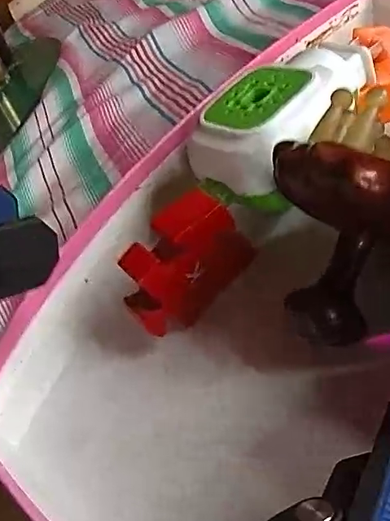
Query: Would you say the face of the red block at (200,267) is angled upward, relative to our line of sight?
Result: No.
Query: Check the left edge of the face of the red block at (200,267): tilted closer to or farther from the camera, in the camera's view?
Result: Closer to the camera.
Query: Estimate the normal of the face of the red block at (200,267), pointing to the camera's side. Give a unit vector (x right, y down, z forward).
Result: [0.55, 0.38, -0.75]
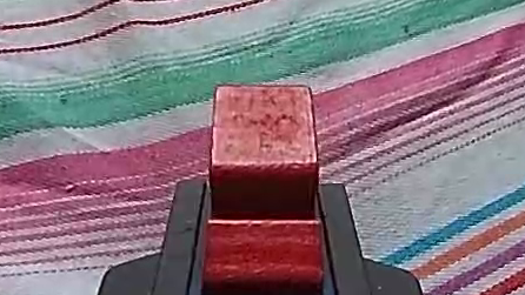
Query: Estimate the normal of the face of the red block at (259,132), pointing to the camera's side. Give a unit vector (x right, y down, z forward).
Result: [-0.01, -0.69, -0.73]
